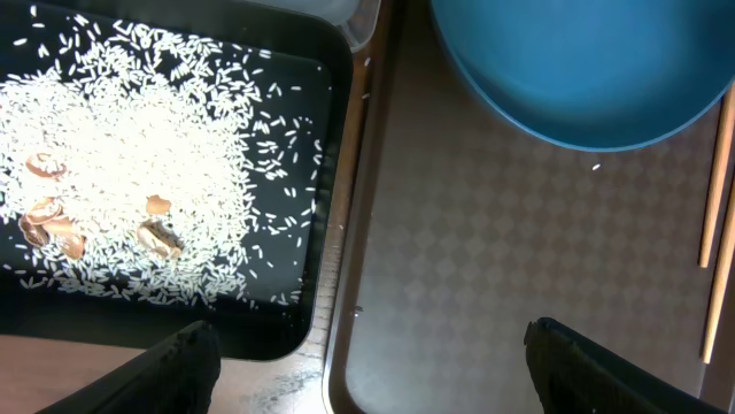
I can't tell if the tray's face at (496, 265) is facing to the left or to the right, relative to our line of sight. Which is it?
right
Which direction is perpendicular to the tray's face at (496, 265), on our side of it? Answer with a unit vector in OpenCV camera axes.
[0.10, 0.06, -0.99]
